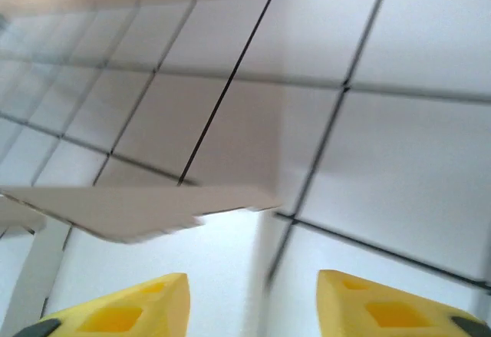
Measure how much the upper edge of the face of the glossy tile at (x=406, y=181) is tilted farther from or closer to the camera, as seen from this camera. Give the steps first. Normal (right, down, forward): x=-0.42, y=-0.40, z=-0.82
Result: farther from the camera by 21 degrees
